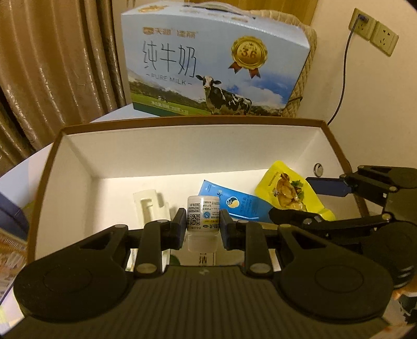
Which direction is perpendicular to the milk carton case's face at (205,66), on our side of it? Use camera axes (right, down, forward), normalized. (-0.31, 0.76, -0.57)
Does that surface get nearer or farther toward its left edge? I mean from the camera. farther
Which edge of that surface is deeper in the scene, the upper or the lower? lower
